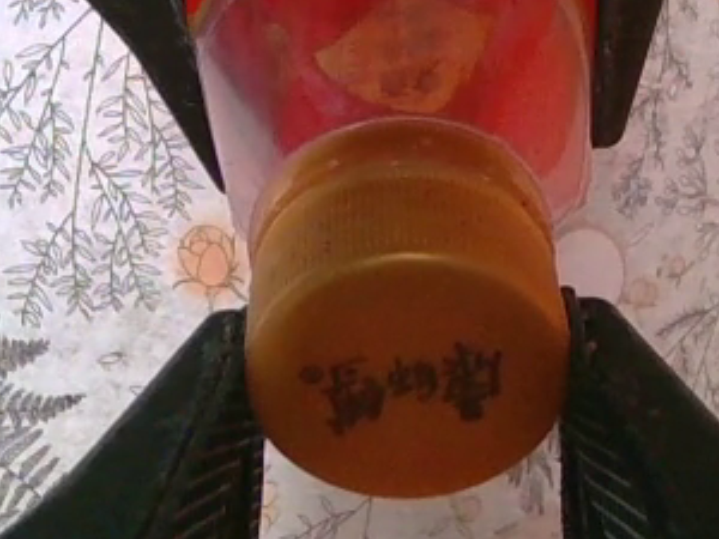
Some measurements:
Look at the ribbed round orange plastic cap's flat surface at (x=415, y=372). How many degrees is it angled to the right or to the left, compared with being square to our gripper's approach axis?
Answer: 3 deg right
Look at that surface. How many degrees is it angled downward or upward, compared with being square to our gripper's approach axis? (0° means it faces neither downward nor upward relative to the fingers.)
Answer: 5 deg up
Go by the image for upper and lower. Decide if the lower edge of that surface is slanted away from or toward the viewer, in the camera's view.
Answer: away
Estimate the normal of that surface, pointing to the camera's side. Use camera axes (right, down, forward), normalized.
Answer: (0.03, 0.58, -0.81)
